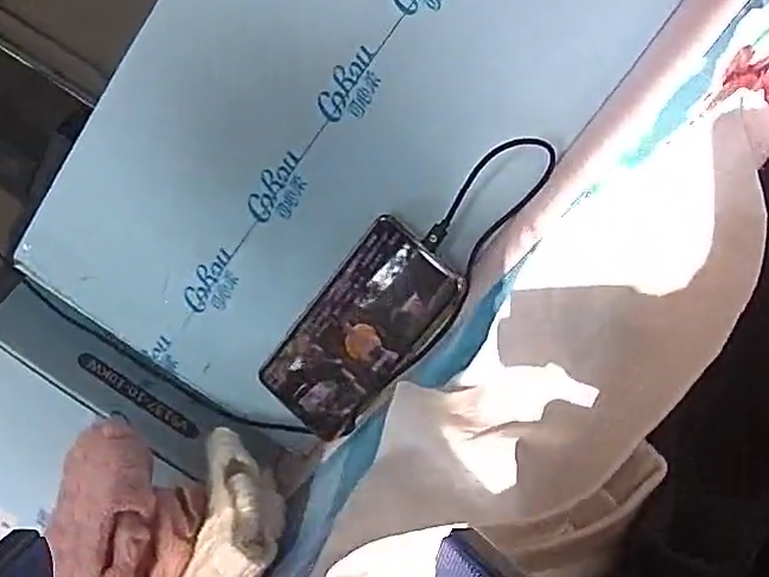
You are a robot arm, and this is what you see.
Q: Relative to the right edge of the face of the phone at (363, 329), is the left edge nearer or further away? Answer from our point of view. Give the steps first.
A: Normal (right, down, forward): [-0.35, 0.21, -0.91]
Result: further away
